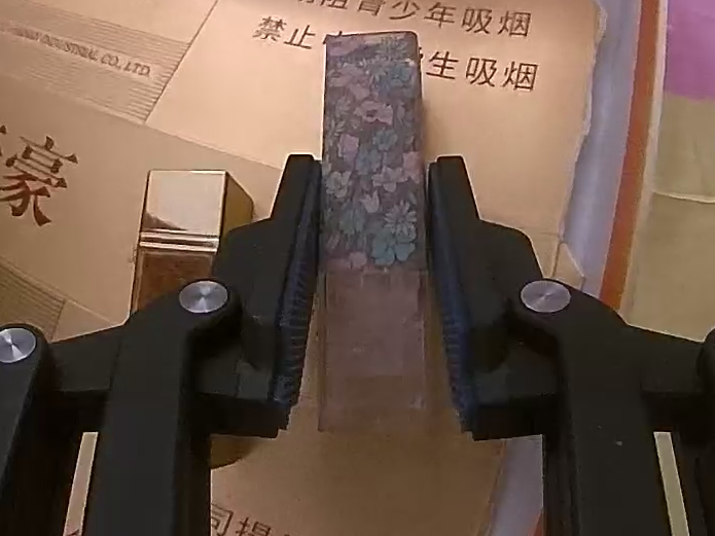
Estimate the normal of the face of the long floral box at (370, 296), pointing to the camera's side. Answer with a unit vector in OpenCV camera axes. (-0.17, -0.15, -0.97)
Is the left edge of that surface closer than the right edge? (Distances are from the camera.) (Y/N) N
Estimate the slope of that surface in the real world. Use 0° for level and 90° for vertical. 6 deg
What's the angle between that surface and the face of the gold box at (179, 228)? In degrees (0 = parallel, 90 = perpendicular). 6 deg
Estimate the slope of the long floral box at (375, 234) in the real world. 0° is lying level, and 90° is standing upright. 4 deg
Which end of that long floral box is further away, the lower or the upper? upper
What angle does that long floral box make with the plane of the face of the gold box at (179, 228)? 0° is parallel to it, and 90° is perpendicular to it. 4 deg
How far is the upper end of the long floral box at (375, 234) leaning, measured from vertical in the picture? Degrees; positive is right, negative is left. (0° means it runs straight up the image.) 0
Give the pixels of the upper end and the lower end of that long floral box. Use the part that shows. (375, 31) and (375, 435)
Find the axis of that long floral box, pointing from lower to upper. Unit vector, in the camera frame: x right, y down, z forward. (0.01, -0.98, 0.18)
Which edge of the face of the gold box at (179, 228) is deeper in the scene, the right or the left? left
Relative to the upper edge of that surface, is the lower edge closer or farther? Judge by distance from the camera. closer
